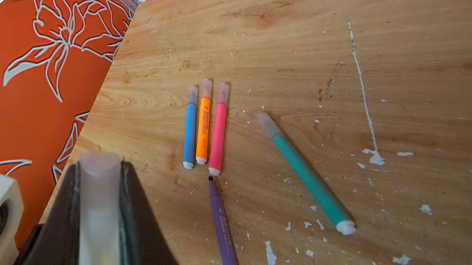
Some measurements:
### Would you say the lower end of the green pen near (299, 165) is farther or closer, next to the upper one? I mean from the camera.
Closer.

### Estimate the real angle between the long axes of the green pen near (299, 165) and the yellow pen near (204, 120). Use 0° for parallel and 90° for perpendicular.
30 degrees.

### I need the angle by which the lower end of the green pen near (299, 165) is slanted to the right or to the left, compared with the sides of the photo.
Right by 37 degrees.

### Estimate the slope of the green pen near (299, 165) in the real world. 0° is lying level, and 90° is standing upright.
0 degrees.

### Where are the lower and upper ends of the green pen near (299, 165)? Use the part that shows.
(351, 234) and (260, 113)

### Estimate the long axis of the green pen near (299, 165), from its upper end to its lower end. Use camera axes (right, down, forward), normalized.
[0.40, 0.72, -0.57]

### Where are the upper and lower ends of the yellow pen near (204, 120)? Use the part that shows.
(207, 79) and (200, 164)

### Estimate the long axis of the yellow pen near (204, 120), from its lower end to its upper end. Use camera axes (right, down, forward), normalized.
[0.07, -0.91, 0.41]

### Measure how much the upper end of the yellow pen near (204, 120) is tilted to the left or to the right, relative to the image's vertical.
Right by 4 degrees.

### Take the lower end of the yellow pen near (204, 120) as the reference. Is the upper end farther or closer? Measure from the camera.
Farther.

